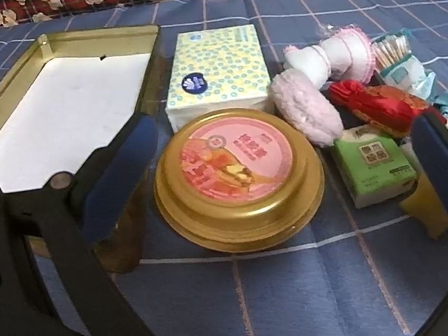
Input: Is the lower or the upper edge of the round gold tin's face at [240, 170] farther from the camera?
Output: upper
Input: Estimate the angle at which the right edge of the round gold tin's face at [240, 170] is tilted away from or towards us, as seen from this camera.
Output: towards by 4°
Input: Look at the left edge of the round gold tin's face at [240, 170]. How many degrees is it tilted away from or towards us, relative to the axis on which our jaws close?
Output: towards by 1°
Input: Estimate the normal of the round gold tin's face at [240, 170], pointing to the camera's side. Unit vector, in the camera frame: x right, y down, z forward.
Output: x=-0.09, y=-0.60, z=-0.80
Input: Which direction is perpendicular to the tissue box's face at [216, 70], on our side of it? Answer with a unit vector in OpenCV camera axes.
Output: x=-0.14, y=-0.56, z=-0.81
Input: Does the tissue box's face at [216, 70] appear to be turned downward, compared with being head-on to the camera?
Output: no
